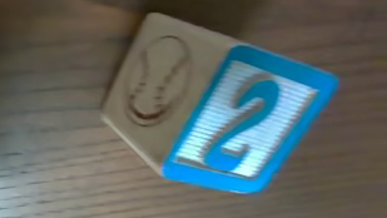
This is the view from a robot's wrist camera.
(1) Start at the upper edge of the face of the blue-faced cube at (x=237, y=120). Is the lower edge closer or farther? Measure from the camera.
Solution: farther
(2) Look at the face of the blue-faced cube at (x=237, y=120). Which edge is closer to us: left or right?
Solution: the left edge
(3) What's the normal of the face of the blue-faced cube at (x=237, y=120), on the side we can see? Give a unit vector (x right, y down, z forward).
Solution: (0.56, 0.40, -0.72)
